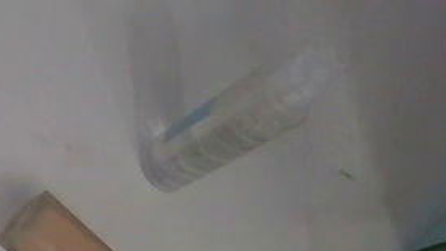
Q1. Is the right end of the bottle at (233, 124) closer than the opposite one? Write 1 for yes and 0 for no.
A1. 1

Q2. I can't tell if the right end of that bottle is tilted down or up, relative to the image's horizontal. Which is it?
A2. Up.

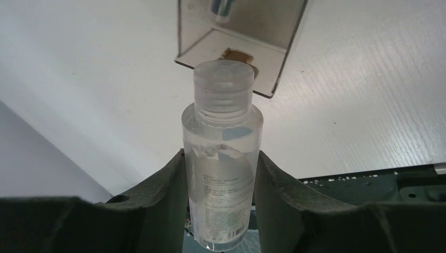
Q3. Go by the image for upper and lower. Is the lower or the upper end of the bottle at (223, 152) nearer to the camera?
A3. Upper.

